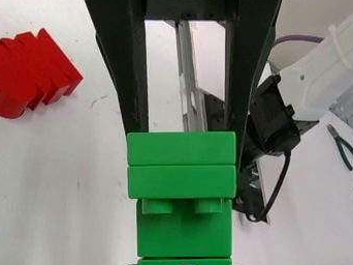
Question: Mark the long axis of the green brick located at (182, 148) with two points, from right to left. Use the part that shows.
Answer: (235, 147) and (127, 149)

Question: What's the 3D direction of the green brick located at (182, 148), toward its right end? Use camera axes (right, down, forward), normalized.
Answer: (1.00, -0.03, -0.05)

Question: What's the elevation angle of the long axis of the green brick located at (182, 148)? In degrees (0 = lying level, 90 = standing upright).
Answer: 42 degrees

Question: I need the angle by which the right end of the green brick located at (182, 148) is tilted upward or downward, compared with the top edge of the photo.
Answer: Up by 1 degree

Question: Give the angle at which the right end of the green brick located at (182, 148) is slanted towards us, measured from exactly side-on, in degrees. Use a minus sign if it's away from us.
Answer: 2

